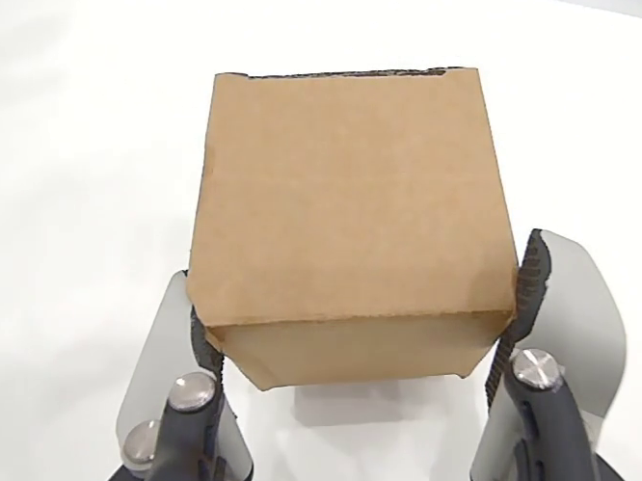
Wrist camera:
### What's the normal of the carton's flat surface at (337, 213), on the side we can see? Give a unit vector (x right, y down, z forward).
(-0.11, -0.44, -0.89)

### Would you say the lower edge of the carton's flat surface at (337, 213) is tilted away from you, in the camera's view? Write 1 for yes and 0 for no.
0

